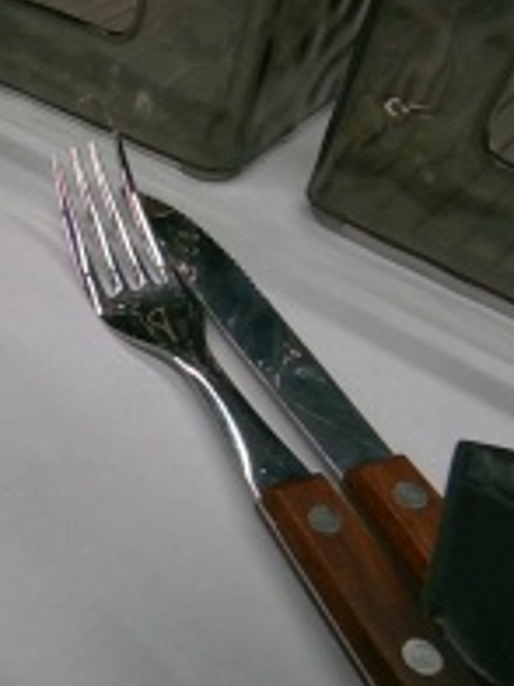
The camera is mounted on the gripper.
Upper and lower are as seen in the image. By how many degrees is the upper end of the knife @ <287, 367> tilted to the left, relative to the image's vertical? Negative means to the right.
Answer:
39
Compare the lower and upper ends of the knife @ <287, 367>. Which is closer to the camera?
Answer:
the lower end
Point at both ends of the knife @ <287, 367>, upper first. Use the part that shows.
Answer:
<144, 192> and <446, 564>
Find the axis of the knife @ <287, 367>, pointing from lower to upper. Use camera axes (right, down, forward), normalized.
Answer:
[-0.49, -0.65, 0.58]
